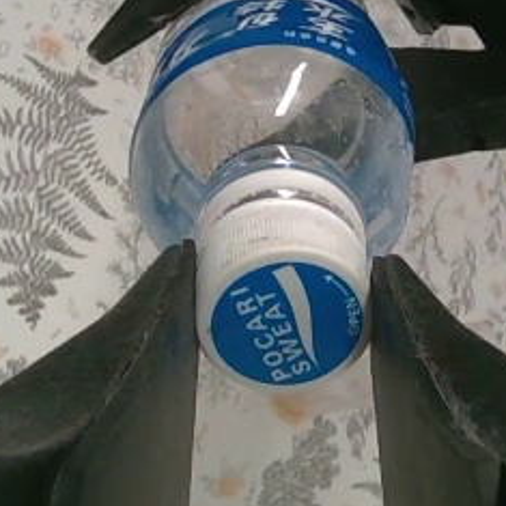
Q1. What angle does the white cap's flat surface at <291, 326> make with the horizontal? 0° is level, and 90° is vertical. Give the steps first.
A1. Normal (right, down, forward): x=-0.01, y=0.53, z=-0.85
Up: x=0.62, y=-0.16, z=-0.77
Result: 56 deg

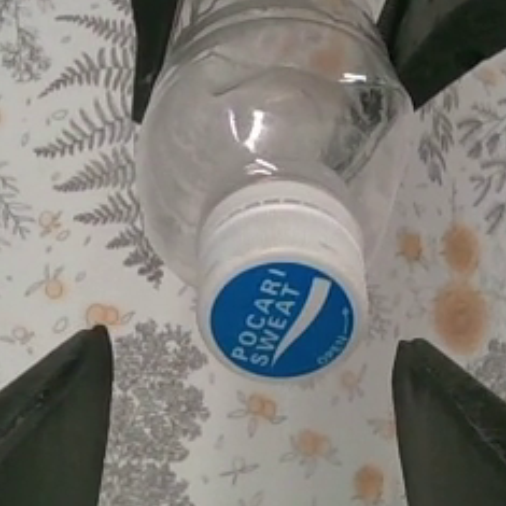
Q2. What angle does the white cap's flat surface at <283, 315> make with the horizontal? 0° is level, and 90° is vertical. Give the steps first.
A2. Normal (right, down, forward): x=0.02, y=0.53, z=-0.84
Up: x=0.42, y=-0.16, z=-0.89
Result: 48 deg

